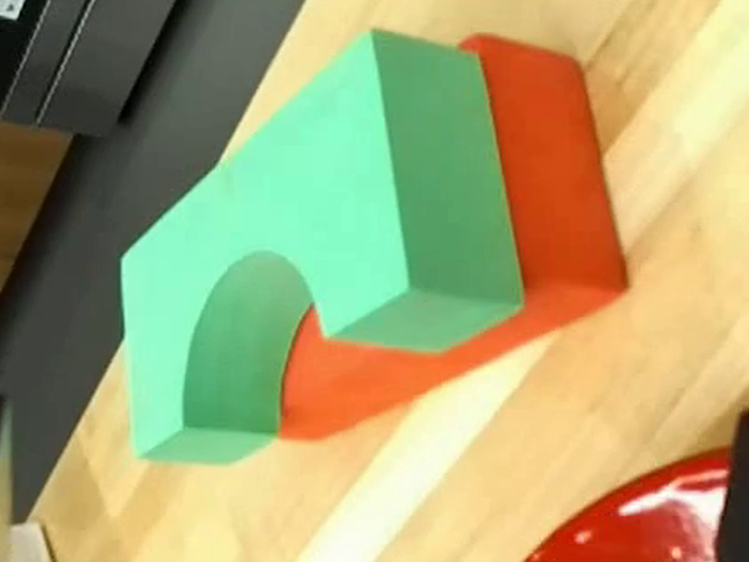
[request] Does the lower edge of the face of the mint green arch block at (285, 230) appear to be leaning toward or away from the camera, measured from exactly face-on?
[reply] toward
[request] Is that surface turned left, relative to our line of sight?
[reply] yes
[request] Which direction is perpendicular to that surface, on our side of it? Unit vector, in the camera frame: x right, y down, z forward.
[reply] [-0.81, -0.13, -0.57]
